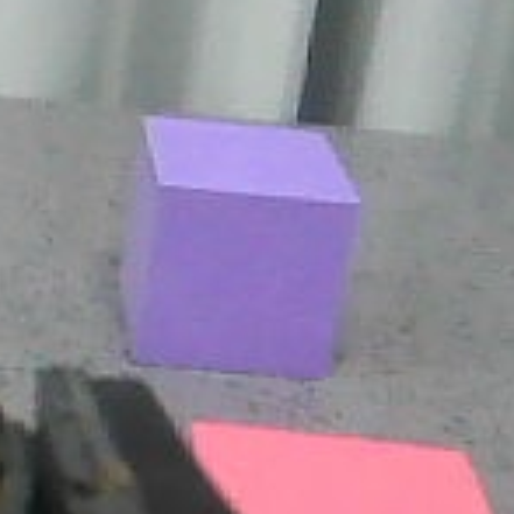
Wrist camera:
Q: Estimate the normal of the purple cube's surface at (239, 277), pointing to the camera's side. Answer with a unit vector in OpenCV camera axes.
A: x=0.13, y=0.44, z=-0.89
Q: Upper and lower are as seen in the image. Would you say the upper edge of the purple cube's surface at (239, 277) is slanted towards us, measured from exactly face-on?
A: Yep.
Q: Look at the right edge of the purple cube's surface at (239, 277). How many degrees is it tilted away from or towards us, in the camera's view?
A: Away by 8 deg.
